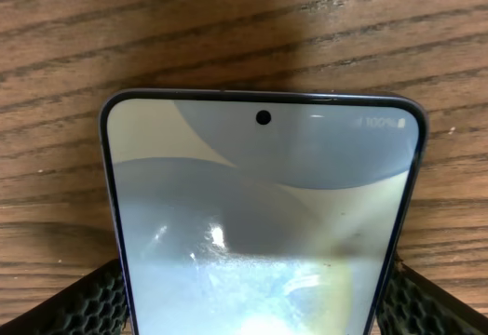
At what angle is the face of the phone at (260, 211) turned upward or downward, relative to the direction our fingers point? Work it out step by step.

Normal (right, down, forward): [-0.01, 0.35, -0.94]
Fingers: [0.00, -0.44, 0.90]
Result: Up by 6°.

